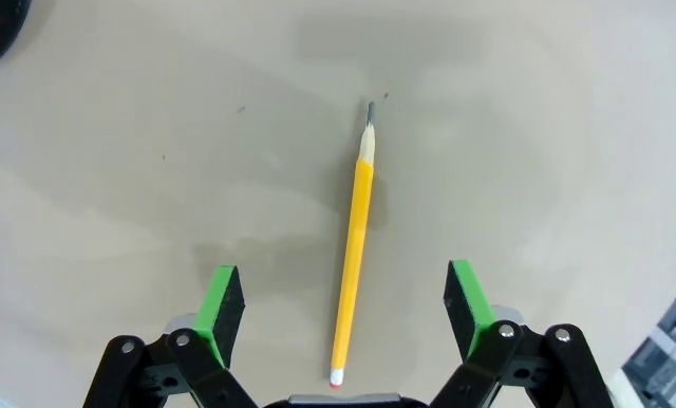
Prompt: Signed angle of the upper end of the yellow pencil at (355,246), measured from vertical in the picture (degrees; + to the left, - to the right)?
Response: -8

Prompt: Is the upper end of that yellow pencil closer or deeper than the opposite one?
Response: closer

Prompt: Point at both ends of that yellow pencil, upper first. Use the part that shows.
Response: (373,103) and (334,388)

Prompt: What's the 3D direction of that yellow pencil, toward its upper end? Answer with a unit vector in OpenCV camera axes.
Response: (0.10, -0.92, -0.38)

